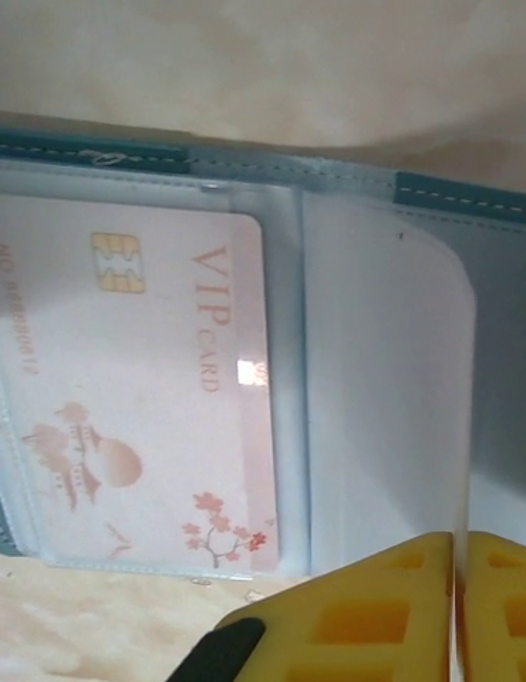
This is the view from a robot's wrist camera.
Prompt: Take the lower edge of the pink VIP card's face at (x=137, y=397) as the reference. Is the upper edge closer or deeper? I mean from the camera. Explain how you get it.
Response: Normal (right, down, forward): x=-0.30, y=0.41, z=-0.86
Result: closer

